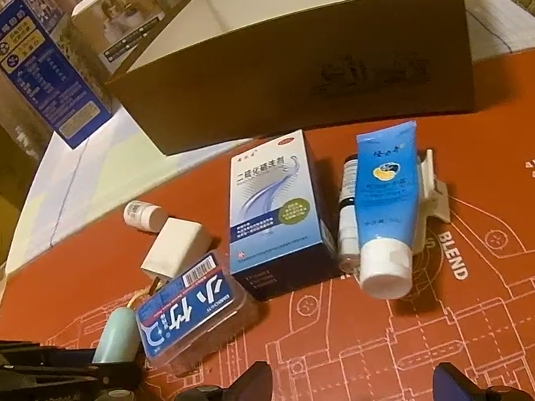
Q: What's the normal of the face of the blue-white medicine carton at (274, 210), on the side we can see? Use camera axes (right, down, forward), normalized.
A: x=-0.44, y=-0.62, z=-0.65
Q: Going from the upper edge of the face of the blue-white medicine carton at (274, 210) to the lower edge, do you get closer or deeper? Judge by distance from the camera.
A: closer
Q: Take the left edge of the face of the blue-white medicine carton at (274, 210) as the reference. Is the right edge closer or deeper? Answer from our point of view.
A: closer
